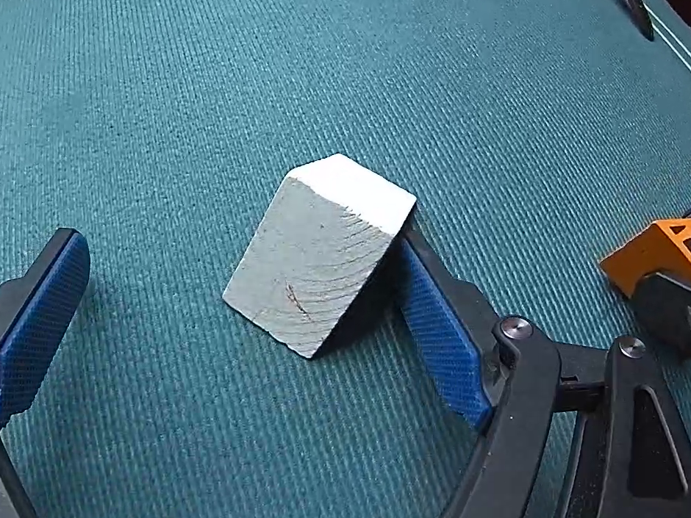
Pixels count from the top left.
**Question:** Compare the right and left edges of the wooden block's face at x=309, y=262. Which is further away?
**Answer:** the left edge

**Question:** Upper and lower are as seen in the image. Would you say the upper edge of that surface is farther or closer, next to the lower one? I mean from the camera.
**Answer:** closer

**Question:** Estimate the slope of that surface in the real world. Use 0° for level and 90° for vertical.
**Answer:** 44 degrees

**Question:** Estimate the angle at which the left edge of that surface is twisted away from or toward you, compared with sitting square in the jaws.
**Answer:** away from me by 29 degrees

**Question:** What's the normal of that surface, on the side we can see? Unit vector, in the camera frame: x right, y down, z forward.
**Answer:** (-0.25, 0.30, -0.92)

